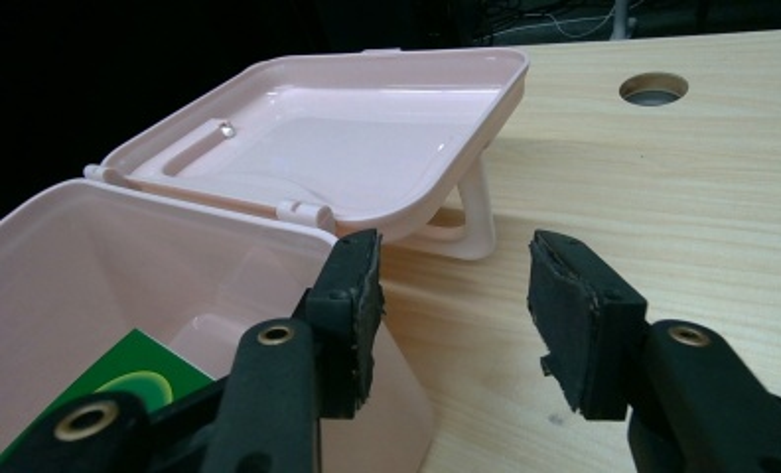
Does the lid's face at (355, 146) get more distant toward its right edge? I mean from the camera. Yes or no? no
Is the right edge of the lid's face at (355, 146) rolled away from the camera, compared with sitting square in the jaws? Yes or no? no
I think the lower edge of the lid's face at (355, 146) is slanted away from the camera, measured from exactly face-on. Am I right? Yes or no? no
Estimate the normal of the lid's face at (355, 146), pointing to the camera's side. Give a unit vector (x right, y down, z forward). (-0.25, -0.70, -0.67)
